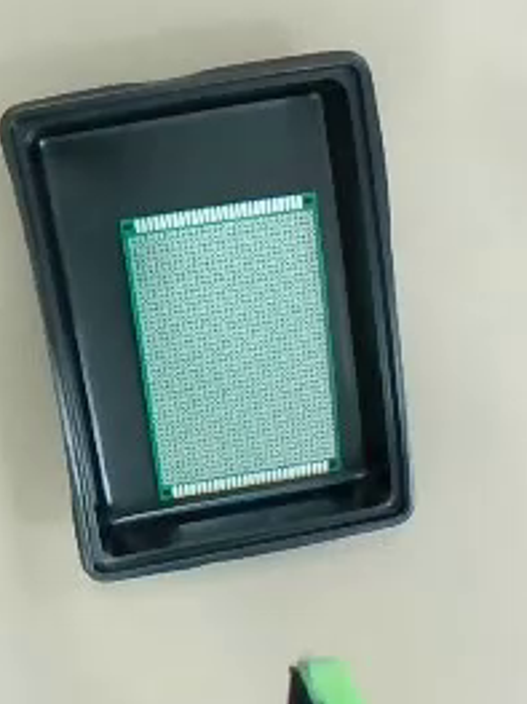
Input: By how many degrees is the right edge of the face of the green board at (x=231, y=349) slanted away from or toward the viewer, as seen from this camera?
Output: 10 degrees away.
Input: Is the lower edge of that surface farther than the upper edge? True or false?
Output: True.
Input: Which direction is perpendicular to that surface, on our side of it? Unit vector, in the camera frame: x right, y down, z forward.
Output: (0.20, 0.25, -0.95)
